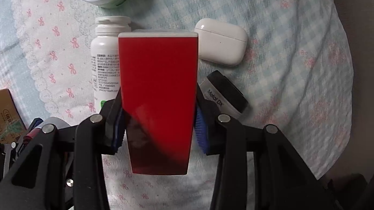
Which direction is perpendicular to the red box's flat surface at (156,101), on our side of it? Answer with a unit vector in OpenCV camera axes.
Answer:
x=0.10, y=0.47, z=-0.88
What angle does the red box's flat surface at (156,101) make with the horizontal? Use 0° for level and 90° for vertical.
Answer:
8 deg.
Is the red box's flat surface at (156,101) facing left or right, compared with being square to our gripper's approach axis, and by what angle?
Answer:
Left by 4 deg.
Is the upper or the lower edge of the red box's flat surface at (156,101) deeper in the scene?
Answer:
Lower.
